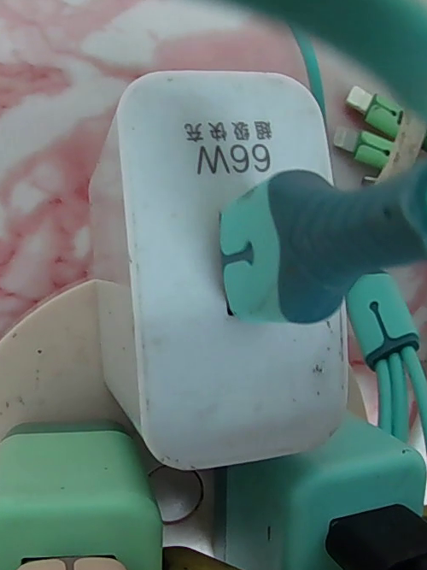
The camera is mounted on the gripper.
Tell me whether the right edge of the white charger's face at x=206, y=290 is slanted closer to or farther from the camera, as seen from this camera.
Farther
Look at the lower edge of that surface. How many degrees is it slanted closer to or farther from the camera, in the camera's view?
Closer by 1°
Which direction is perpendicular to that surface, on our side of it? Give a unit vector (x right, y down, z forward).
[0.26, -0.03, -0.96]
